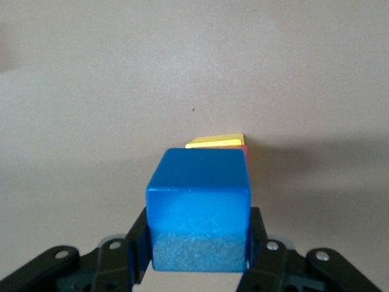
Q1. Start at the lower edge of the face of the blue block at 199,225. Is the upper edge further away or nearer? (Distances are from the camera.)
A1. nearer

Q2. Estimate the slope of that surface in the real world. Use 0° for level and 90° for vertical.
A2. 9 deg

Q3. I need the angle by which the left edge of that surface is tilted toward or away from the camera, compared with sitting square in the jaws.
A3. 2 deg away from the camera

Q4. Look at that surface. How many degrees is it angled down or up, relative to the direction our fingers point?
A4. 5 deg down

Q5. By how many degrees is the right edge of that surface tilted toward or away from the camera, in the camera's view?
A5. 6 deg toward the camera

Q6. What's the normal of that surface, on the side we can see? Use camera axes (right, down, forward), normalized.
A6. x=-0.11, y=0.29, z=-0.95

